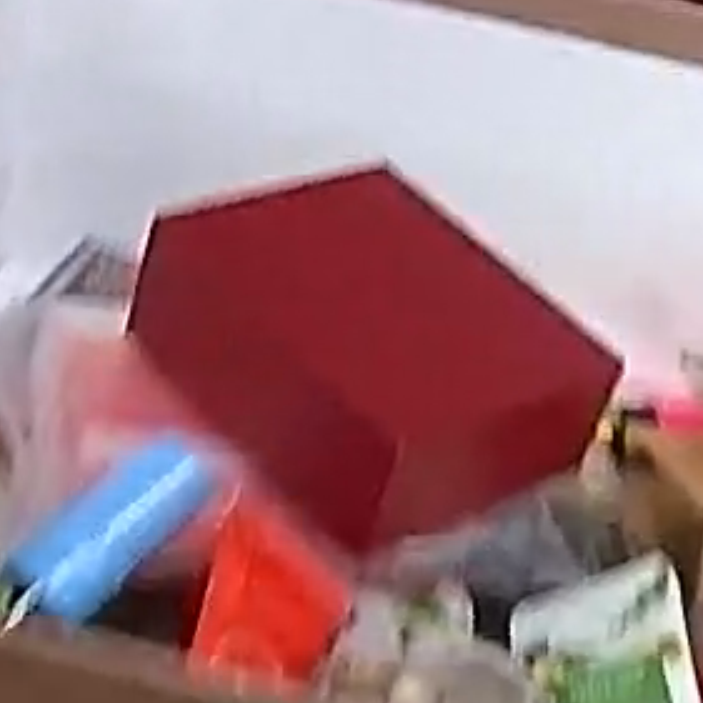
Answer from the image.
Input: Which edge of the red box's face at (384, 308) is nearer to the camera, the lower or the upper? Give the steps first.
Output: Normal (right, down, forward): (0.23, -0.75, -0.62)
Result: Lower
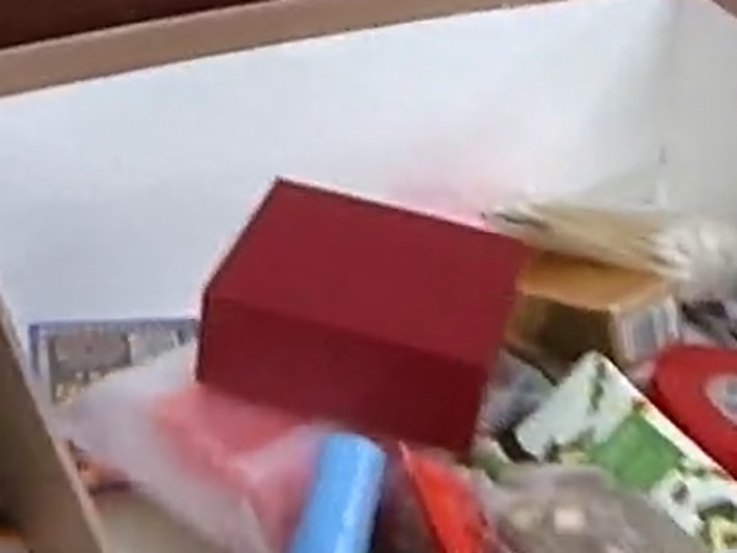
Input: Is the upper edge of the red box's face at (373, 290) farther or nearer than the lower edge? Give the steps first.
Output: Normal (right, down, forward): (0.15, -0.78, -0.60)
Result: Farther
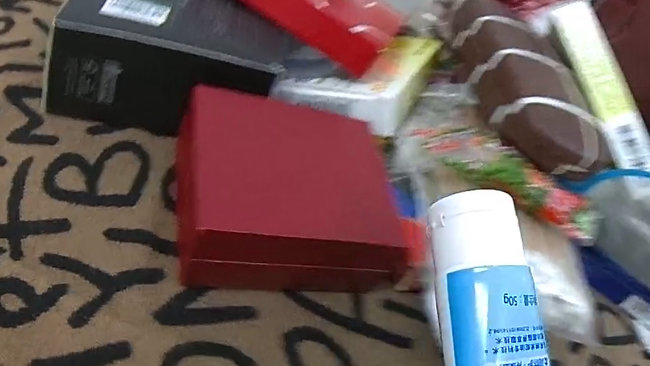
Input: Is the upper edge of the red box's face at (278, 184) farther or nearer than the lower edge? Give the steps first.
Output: Normal (right, down, forward): (0.42, -0.64, -0.65)
Result: Farther
